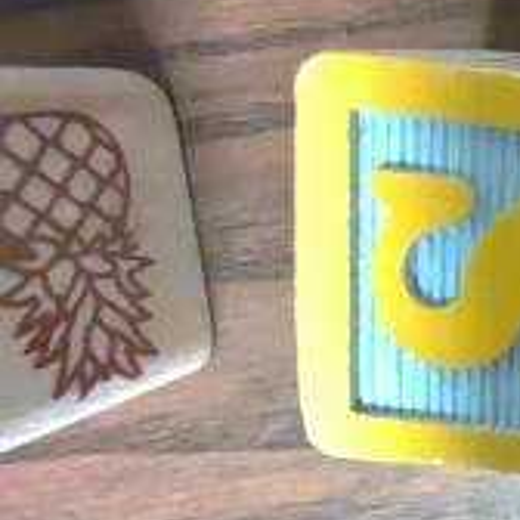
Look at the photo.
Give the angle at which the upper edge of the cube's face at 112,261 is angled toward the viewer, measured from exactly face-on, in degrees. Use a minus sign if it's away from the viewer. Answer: -2
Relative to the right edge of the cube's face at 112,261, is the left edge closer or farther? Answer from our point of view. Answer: Closer.
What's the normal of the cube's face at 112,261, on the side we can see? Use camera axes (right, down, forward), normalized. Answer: [0.84, -0.02, -0.55]
